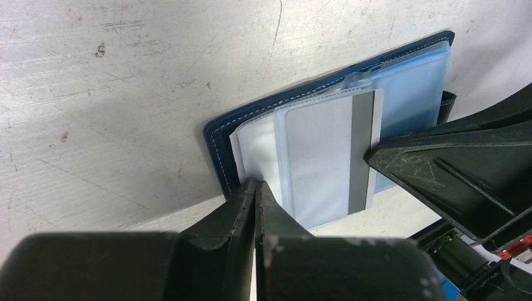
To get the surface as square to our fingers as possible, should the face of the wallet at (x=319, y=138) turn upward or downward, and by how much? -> turn it 20° downward
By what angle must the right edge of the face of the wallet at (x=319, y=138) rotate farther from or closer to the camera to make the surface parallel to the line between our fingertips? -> turn it 22° closer to the camera
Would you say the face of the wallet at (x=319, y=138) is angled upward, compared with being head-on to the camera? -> nope
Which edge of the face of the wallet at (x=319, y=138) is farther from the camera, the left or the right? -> the right edge
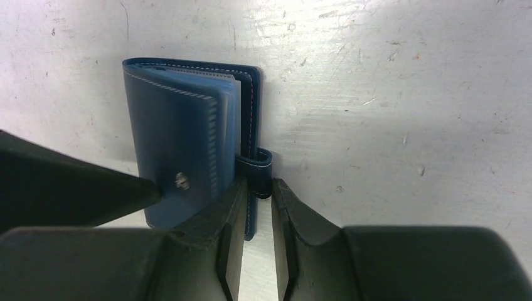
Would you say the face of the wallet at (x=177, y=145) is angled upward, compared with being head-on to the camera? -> nope
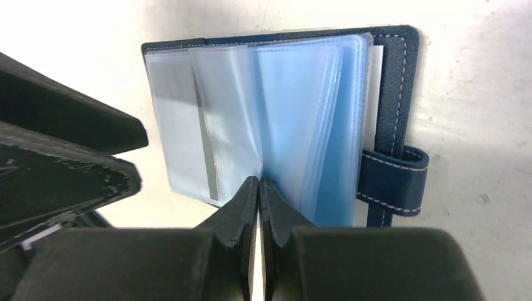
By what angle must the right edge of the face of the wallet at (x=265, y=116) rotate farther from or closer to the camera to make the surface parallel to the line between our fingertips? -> turn it 40° farther from the camera
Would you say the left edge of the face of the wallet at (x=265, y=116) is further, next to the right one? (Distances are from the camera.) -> yep
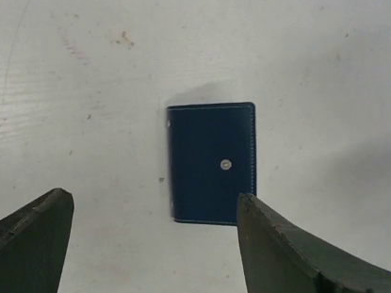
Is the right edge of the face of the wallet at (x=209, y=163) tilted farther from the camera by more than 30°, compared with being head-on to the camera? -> nope
